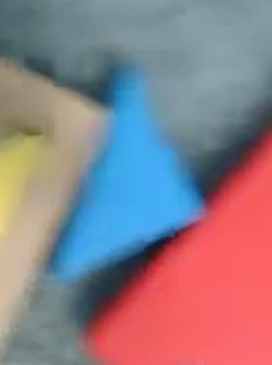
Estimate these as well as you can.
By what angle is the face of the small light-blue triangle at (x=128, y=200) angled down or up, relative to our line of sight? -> 1 deg down
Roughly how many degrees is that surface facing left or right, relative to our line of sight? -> 3 deg right
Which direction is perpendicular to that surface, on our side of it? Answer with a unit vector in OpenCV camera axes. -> (0.06, -0.01, -1.00)
